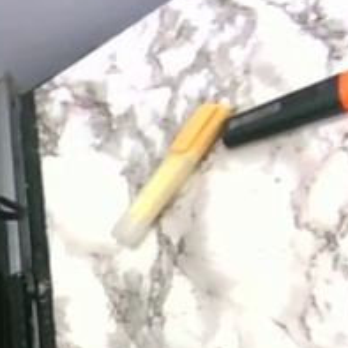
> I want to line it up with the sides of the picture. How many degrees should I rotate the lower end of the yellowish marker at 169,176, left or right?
turn it right by 36°
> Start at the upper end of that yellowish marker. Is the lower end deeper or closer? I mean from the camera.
closer
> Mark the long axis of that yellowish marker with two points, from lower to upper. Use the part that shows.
120,243 and 222,104
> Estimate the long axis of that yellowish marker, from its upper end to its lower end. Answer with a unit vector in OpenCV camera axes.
(-0.53, 0.80, -0.27)
